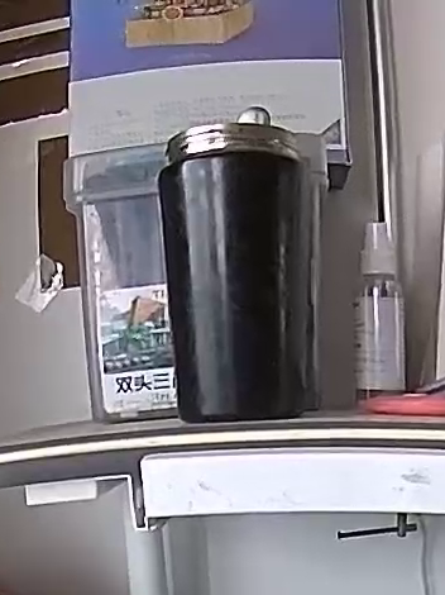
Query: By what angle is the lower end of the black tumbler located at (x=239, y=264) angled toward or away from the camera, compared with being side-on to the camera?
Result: 6 deg toward.
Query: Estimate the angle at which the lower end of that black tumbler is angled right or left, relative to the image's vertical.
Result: 5 deg right.
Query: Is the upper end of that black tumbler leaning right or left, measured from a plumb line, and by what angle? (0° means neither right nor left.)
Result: 2 deg left.
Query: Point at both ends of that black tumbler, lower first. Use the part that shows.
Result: (x=252, y=420) and (x=227, y=111)
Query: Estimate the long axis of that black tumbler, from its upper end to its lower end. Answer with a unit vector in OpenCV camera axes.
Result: [0.09, 0.99, -0.05]
